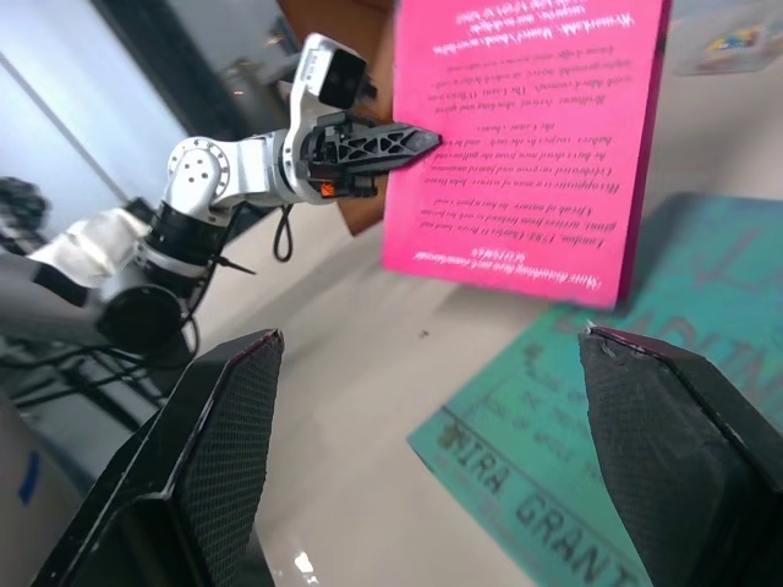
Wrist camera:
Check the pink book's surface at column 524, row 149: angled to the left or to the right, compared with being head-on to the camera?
Left.
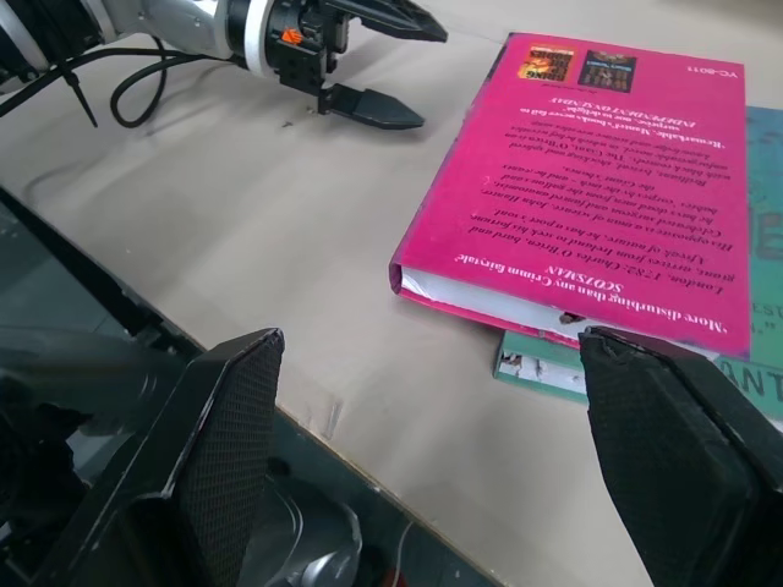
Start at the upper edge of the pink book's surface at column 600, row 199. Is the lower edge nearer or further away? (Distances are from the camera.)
Nearer.
